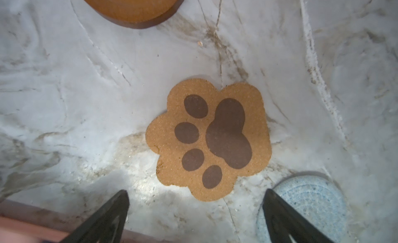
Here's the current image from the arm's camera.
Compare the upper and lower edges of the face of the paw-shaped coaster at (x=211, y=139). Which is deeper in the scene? the lower edge
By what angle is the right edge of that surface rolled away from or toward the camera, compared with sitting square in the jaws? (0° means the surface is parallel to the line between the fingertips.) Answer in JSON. {"direction": "away", "degrees": 3}
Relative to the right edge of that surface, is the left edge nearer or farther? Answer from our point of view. nearer
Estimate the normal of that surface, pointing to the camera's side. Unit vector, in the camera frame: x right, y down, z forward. x=0.07, y=0.16, z=-0.99
